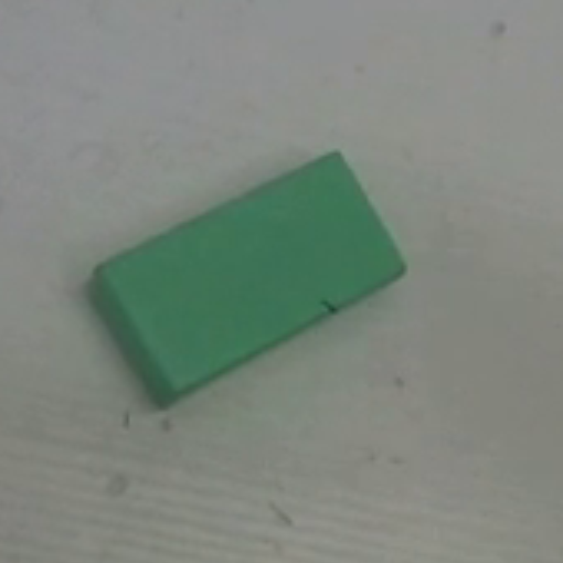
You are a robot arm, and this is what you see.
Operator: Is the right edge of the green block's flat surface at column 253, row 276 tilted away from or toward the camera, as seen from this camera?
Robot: away
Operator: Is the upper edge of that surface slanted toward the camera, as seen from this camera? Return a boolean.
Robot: false
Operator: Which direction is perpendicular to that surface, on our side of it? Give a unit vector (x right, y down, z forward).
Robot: [0.29, -0.27, -0.92]
